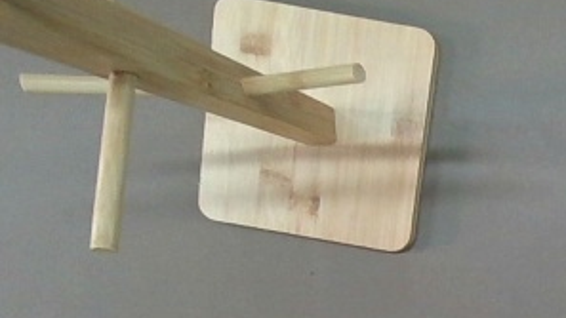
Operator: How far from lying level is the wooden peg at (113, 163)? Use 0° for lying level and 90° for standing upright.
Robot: 16°
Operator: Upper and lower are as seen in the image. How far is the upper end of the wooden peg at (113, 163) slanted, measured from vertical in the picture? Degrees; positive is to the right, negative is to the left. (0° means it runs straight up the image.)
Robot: 6
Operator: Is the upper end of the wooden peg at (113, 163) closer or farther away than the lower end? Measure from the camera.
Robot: farther away
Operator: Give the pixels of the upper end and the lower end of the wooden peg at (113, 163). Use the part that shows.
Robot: (123, 71) and (103, 251)
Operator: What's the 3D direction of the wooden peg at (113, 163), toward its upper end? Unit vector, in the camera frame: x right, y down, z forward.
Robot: x=0.12, y=-0.92, z=0.36
